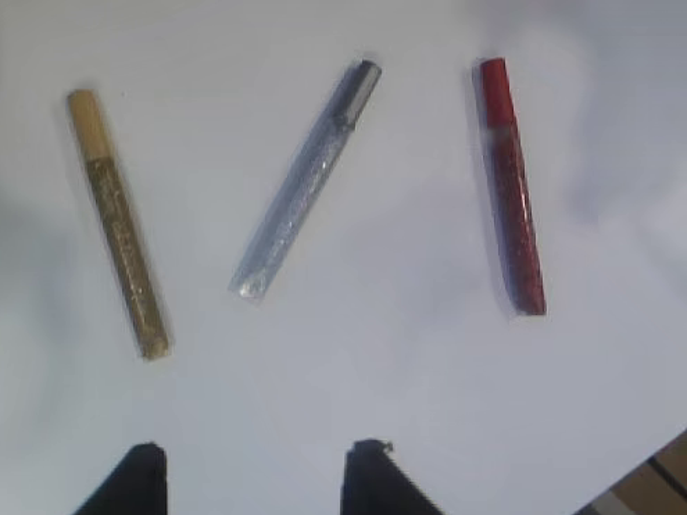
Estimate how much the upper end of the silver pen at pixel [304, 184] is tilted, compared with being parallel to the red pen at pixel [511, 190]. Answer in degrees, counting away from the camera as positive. 7
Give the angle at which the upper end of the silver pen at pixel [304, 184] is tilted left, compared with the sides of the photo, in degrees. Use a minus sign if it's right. -28
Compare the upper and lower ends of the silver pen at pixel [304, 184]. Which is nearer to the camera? lower
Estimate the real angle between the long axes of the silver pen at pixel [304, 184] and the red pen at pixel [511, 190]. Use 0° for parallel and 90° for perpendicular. 39 degrees
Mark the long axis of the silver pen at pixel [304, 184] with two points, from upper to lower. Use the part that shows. [370, 61] and [244, 298]
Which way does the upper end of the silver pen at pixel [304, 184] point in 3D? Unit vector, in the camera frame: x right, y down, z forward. [0.46, -0.88, 0.14]
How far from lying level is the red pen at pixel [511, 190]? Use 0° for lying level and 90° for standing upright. 0 degrees
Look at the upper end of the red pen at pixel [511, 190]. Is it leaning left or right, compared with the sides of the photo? left
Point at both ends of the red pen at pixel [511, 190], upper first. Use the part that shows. [492, 59] and [530, 316]
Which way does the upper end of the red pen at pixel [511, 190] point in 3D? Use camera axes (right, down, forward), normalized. [-0.17, -0.98, -0.03]
